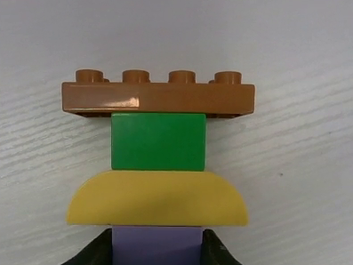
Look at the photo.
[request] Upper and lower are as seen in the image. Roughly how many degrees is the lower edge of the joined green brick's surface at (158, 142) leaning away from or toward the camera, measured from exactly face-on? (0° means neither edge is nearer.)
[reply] Toward by 4 deg.
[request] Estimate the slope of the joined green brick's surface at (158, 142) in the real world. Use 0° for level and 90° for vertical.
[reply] 4 deg.
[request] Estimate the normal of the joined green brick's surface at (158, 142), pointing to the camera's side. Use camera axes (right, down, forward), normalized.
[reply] (0.03, -0.11, -0.99)
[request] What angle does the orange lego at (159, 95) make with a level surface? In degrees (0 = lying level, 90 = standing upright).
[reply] 2 deg.
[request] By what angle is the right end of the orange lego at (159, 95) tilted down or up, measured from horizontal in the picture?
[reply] Down by 2 deg.
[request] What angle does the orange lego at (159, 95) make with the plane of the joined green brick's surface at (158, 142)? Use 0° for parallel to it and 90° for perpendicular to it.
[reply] 0 deg.
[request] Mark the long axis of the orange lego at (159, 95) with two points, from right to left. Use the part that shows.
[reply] (254, 98) and (62, 92)
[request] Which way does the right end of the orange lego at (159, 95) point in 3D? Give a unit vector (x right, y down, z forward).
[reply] (1.00, 0.03, 0.04)
